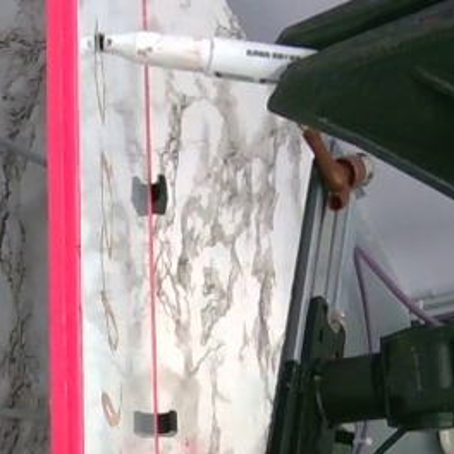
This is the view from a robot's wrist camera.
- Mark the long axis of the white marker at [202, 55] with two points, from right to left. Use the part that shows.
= [310, 68] and [96, 43]
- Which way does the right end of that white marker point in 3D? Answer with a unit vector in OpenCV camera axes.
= [0.97, 0.11, 0.23]
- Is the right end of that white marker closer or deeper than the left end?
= Deeper
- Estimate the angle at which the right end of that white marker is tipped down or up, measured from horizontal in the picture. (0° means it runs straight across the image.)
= Down by 7 degrees
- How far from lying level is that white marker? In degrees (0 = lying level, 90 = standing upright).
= 43 degrees
